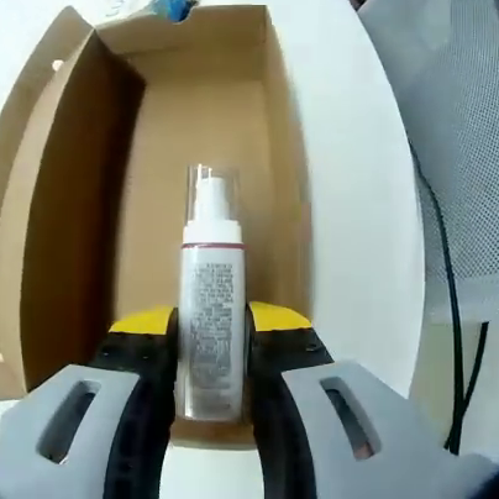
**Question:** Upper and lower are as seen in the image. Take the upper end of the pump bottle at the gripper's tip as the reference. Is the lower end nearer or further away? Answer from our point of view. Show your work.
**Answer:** Ends: lower <210, 423>; upper <210, 166>
Axis, upper to lower (right, down, forward): (0.06, 0.96, -0.29)
Result: Nearer

